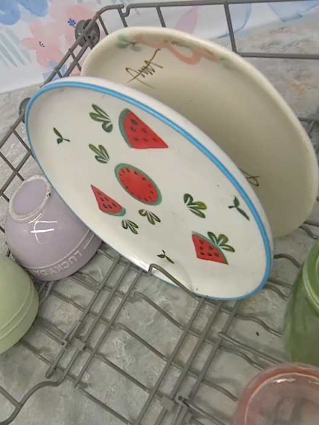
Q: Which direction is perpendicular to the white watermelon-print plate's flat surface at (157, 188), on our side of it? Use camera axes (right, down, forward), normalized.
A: [-0.53, 0.73, -0.44]
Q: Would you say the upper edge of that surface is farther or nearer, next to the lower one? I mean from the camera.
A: Nearer
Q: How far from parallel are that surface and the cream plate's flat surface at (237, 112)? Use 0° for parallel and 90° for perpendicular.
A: 6 degrees
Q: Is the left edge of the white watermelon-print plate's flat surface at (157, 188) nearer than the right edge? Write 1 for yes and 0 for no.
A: 0
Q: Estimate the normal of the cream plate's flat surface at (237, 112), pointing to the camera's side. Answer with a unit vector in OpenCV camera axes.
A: [-0.61, 0.69, -0.38]
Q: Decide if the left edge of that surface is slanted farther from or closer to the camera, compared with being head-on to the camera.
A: Farther from the camera
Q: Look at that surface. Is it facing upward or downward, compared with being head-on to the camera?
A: Downward
